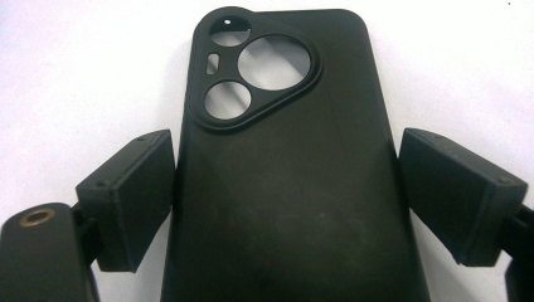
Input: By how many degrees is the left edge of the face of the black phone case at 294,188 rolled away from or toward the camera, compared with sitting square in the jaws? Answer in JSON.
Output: {"direction": "away", "degrees": 1}
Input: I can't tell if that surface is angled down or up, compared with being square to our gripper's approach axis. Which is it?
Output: up
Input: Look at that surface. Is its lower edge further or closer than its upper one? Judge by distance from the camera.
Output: closer
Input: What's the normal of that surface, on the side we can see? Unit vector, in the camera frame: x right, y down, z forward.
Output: x=0.00, y=-0.41, z=-0.91
